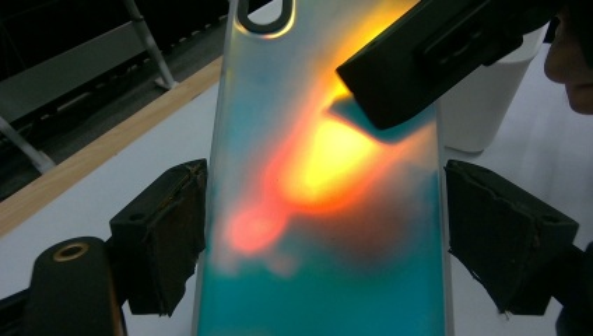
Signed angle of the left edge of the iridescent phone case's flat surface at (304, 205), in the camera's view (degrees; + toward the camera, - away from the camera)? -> -2
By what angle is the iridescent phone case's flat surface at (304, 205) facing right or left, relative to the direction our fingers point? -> 4° left.
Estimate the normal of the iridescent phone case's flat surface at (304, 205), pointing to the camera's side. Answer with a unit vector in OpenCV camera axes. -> [-0.07, -0.19, -0.98]
